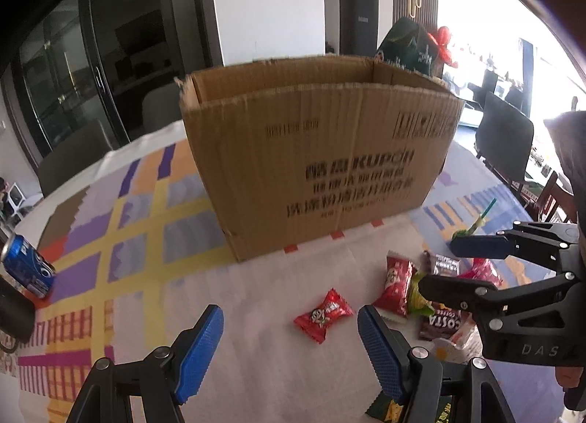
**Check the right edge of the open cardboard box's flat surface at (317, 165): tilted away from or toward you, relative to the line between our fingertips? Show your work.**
Normal (right, down, forward): x=0.33, y=0.69, z=-0.64
Line between the fingertips: x=1.00, y=0.01, z=0.02
Result: away from me

